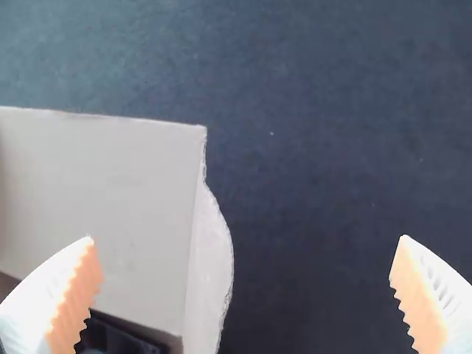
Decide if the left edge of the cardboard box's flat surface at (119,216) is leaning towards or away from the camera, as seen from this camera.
Away from the camera

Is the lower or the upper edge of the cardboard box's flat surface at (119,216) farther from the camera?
The lower edge

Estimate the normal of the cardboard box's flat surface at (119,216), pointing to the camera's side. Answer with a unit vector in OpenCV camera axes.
[-0.19, 0.20, -0.96]

